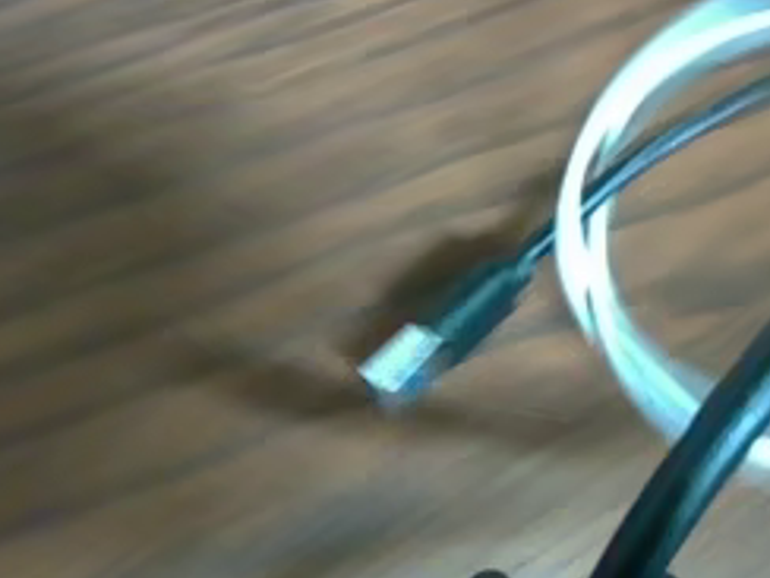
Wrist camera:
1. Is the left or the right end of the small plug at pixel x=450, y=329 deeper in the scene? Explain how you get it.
Ends: left x=374, y=395; right x=524, y=264
Axis, right to left (right, down, forward): (-0.75, 0.63, -0.20)
Result: Right.
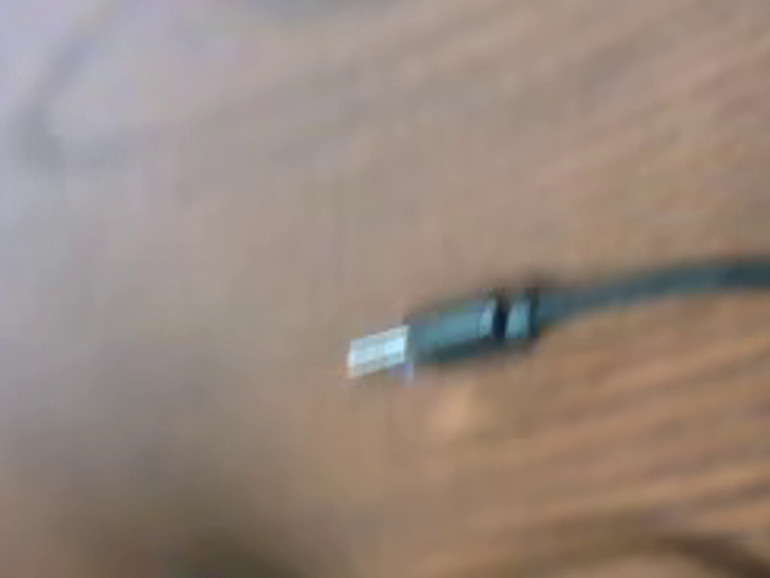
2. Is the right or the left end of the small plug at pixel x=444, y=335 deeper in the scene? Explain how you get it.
Ends: left x=344, y=360; right x=540, y=311
Axis, right to left (right, down, forward): (-0.64, 0.22, 0.74)
Result: Left.
